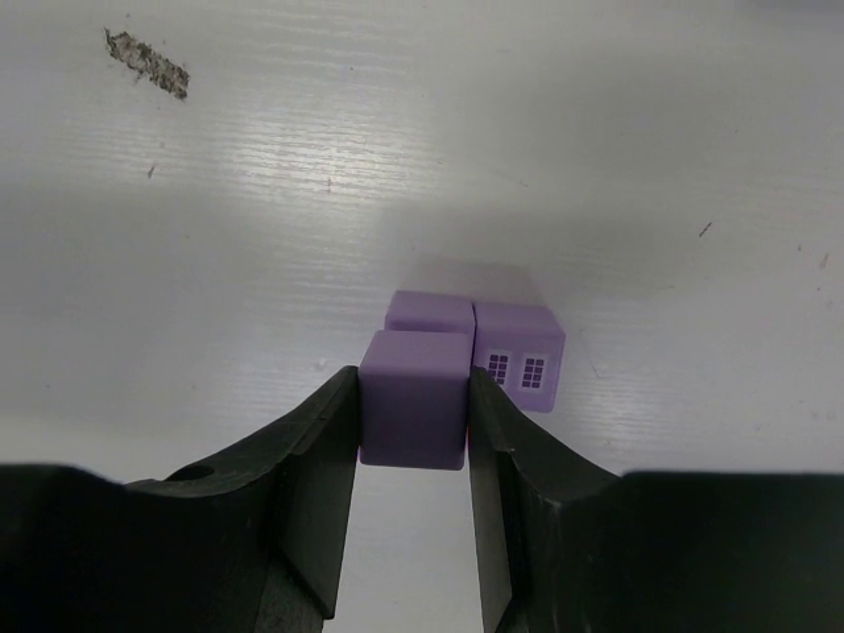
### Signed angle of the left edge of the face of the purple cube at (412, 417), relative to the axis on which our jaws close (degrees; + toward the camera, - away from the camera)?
-4

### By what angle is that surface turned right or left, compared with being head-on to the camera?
7° left

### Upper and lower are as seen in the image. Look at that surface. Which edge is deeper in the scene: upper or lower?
Lower

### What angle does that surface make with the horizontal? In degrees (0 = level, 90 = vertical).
3°

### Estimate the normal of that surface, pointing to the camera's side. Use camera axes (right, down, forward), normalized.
[-0.09, 0.30, -0.95]

